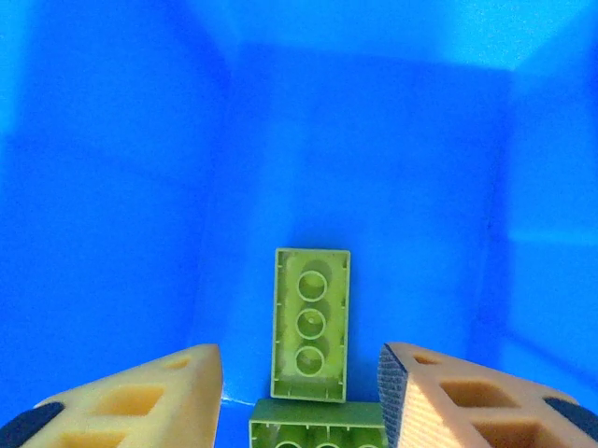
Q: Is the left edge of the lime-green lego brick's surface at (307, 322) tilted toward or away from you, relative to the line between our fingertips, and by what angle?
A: Away by 2 degrees.
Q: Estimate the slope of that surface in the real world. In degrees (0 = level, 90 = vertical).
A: 3 degrees.
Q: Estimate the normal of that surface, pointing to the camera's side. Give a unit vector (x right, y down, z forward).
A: [-0.03, 0.00, -1.00]
